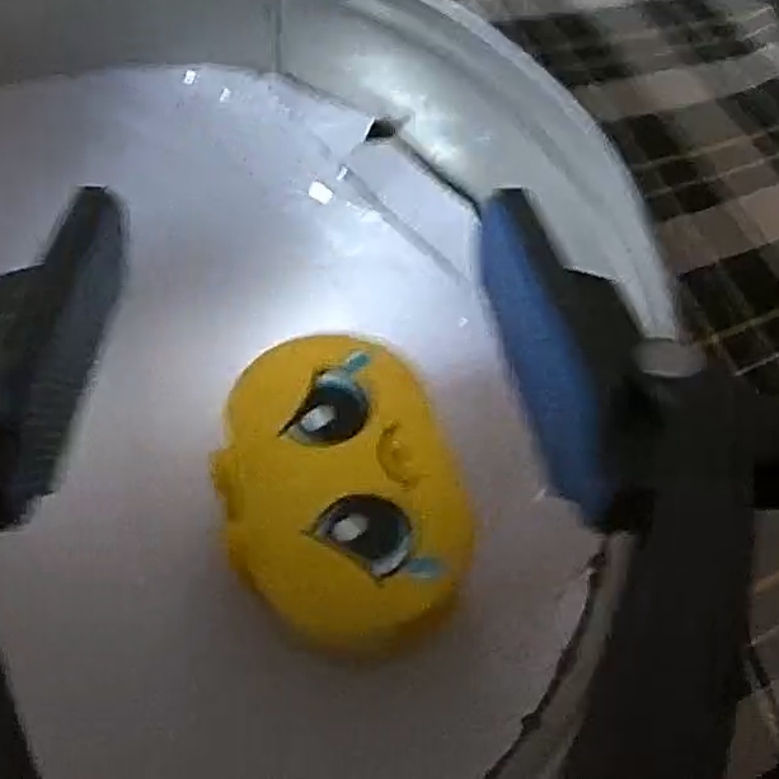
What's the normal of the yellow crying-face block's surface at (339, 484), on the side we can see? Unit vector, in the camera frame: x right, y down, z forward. x=0.01, y=-0.52, z=-0.86
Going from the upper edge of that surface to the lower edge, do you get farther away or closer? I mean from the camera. Closer.
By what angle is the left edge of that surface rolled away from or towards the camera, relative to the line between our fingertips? Away by 4 degrees.
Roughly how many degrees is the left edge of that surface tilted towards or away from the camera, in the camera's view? Away by 2 degrees.
